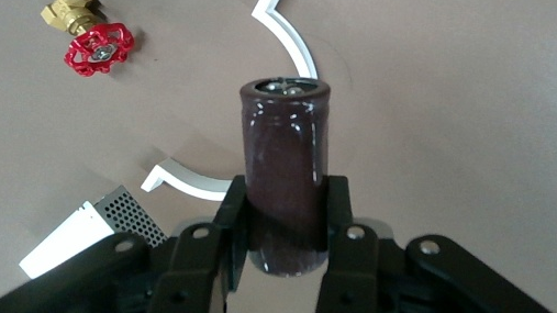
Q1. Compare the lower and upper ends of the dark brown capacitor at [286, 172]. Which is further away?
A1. the lower end

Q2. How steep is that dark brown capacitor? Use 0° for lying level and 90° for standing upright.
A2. 0°

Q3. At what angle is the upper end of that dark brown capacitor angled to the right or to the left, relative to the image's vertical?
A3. 2° to the left

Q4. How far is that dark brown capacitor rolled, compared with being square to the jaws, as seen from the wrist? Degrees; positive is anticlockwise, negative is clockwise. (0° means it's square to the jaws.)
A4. 0

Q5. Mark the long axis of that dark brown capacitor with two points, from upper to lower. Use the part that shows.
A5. [282, 78] and [290, 275]

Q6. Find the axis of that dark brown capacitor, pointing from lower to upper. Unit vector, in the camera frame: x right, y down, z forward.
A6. x=-0.05, y=-0.93, z=-0.37

